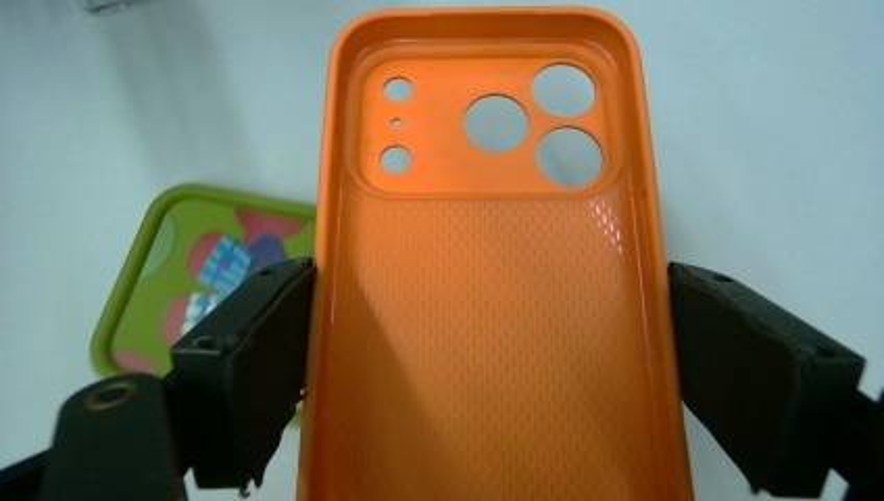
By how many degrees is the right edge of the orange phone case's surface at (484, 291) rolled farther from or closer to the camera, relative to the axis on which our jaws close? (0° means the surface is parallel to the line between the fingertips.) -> 2 degrees closer to the camera.
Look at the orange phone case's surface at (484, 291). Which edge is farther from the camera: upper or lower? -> The upper edge.
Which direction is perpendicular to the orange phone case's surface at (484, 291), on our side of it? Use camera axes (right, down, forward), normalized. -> (-0.03, -0.26, -0.96)
